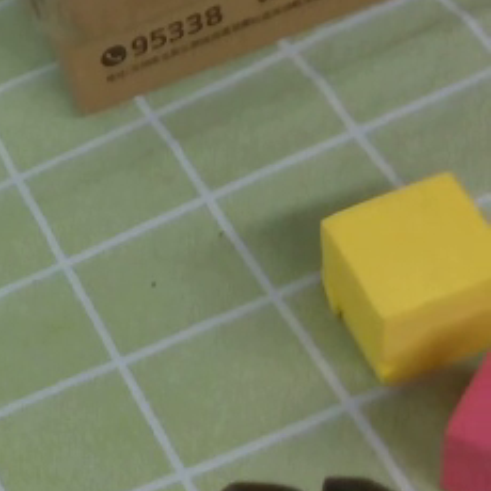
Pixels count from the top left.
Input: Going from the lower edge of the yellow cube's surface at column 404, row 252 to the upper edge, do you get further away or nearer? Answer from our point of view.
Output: further away
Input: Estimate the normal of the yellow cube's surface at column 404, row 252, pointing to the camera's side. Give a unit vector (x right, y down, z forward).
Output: x=-0.07, y=-0.54, z=-0.84
